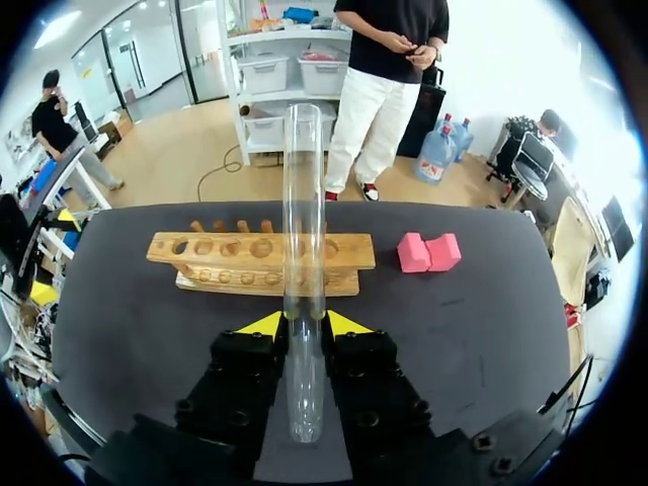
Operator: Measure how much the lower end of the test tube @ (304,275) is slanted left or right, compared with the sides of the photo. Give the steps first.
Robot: Ends: lower (309,442); upper (302,103)
Result: 1° right
